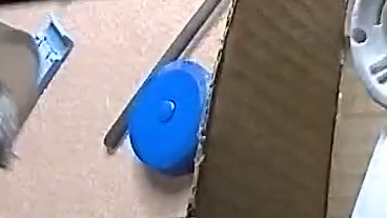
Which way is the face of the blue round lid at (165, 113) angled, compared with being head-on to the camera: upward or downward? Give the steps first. Normal (right, down, forward): x=-0.61, y=-0.40, z=-0.68
Result: upward
